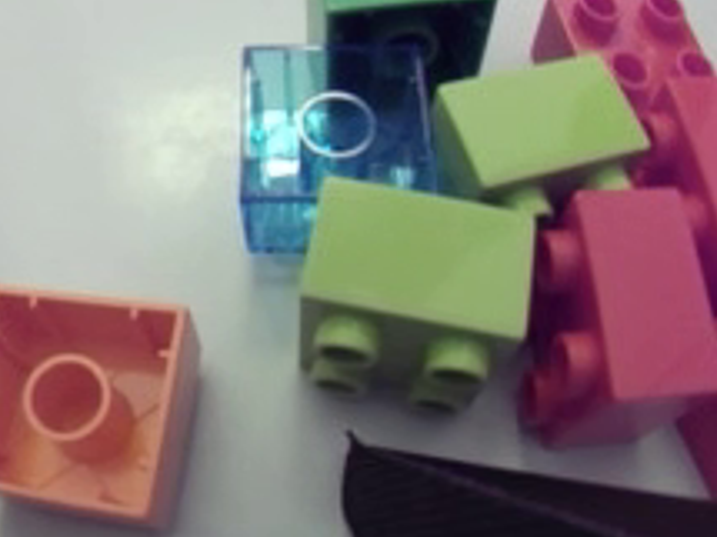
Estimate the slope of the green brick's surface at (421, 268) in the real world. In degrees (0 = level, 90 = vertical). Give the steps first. Normal (right, down, forward): x=0.08, y=-0.42, z=-0.90
Up: x=0.08, y=-0.41, z=-0.91
Result: 1°.
